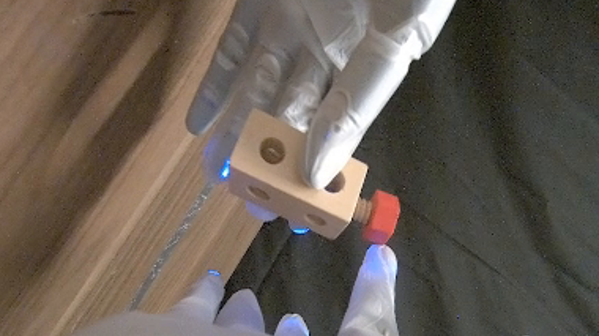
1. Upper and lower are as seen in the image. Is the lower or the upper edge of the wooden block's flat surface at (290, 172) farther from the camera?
The upper edge
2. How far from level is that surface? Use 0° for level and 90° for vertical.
82°
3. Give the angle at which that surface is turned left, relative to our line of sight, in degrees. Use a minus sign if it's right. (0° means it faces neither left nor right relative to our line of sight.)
-7
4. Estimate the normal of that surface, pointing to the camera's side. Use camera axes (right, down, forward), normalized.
[0.14, -0.40, -0.91]
